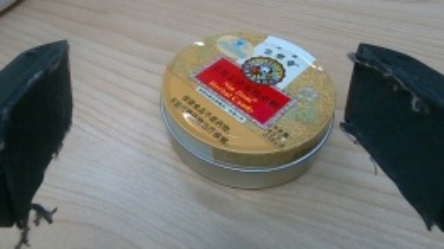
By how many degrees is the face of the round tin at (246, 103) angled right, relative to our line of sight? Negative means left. 6
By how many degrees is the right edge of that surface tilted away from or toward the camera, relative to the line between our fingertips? toward the camera by 4°
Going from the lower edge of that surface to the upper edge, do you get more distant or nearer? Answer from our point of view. more distant
